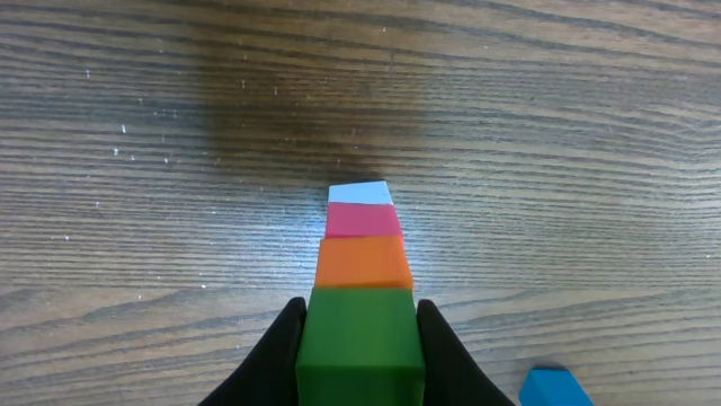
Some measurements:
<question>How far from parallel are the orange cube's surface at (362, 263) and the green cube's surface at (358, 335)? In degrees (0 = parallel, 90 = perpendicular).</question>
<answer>2 deg</answer>
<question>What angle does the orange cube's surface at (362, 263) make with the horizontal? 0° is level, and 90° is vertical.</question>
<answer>83 deg</answer>
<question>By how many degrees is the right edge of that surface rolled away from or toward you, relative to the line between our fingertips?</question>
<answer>2 deg toward me</answer>
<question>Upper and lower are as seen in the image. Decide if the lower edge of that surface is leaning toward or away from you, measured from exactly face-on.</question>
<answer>toward me</answer>
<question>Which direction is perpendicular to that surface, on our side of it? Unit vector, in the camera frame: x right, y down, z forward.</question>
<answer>(-0.01, -0.87, -0.49)</answer>
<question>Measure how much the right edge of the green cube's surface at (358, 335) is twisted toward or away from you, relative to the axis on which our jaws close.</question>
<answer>2 deg toward me</answer>
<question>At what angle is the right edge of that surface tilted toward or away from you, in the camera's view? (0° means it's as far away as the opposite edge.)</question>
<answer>1 deg toward me</answer>
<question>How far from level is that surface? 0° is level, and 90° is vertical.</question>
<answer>81 deg</answer>
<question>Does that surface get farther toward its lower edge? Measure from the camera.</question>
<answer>no</answer>
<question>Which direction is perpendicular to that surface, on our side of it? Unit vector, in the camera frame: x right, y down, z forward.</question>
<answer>(-0.02, -0.86, -0.51)</answer>
